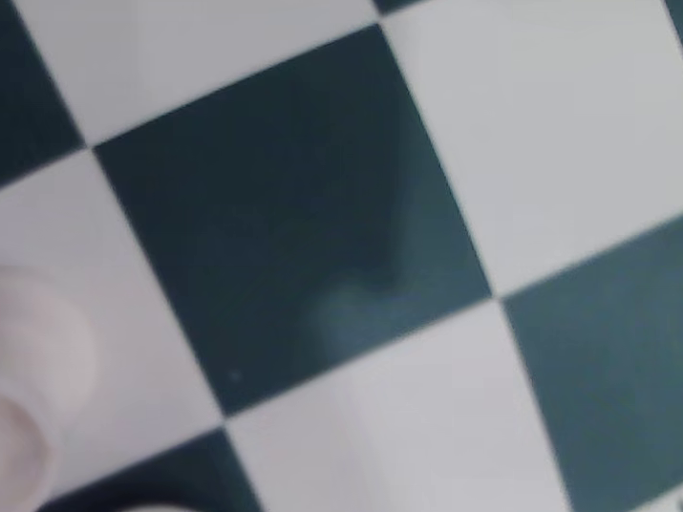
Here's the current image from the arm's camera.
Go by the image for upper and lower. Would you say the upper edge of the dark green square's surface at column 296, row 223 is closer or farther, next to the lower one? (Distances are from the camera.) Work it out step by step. Normal (right, down, forward): [0.20, 0.19, -0.96]
Result: closer
